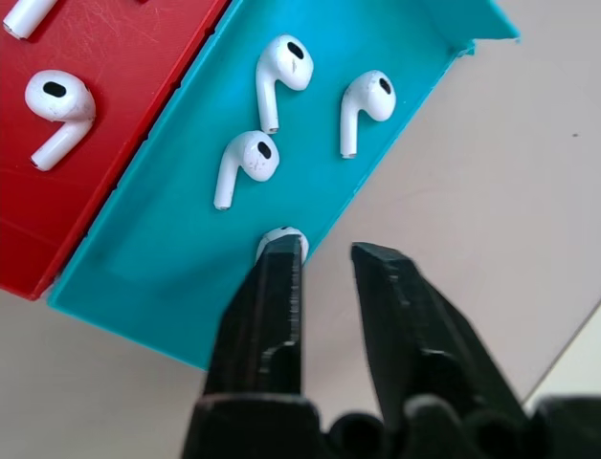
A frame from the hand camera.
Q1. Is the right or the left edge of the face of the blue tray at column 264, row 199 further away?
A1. Right.

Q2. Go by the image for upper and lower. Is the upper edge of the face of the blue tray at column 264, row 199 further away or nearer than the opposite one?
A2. Nearer.

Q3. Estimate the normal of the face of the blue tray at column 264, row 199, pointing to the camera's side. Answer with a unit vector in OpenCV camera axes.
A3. (0.23, 0.33, -0.92)

